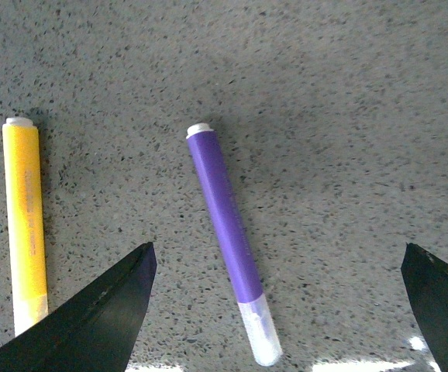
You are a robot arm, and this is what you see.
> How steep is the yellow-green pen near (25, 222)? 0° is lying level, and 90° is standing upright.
3°
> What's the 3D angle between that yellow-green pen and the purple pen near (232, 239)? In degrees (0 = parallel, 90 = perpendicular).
14°
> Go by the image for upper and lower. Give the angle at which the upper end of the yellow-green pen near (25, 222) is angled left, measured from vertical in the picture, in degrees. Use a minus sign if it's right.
3
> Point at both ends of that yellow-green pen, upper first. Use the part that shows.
(20, 117) and (31, 331)
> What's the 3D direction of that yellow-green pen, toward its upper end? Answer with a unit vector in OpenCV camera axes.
(-0.04, -1.00, 0.00)
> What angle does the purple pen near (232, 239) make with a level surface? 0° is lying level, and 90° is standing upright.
2°
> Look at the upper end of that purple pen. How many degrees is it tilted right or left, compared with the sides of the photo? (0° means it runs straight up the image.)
Left by 17°
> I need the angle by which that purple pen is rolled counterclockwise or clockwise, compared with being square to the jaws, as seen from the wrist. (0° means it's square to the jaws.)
Counterclockwise by 21°
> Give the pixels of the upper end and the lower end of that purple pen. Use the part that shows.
(197, 123) and (271, 365)
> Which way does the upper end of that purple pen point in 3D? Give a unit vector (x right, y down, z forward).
(-0.29, -0.96, 0.04)
